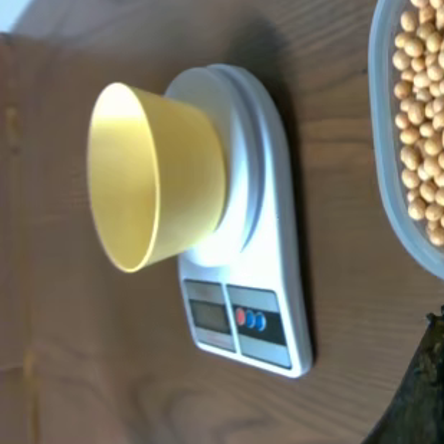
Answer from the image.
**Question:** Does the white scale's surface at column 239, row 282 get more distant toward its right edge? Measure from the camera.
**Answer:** No

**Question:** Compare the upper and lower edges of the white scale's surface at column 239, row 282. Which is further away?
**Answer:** Lower

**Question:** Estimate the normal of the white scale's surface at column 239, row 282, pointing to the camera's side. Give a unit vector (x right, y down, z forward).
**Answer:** [-0.88, 0.20, -0.44]

